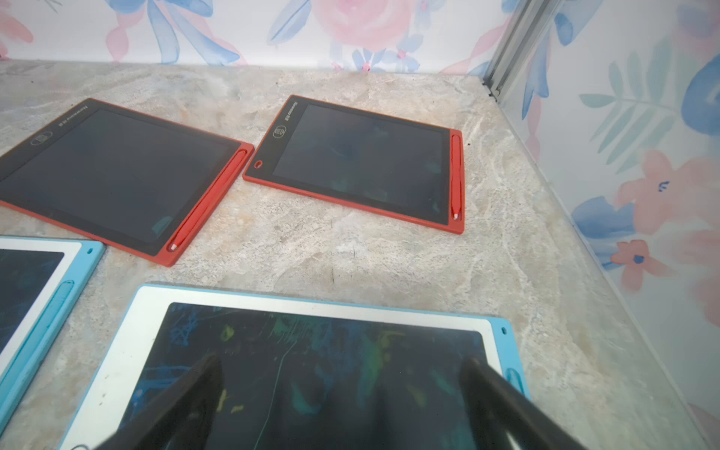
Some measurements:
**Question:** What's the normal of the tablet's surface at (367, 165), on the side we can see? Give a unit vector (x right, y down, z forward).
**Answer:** [0.10, -0.56, -0.82]

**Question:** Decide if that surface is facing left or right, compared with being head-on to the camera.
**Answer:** Right

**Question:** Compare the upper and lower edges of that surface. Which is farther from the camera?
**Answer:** The upper edge

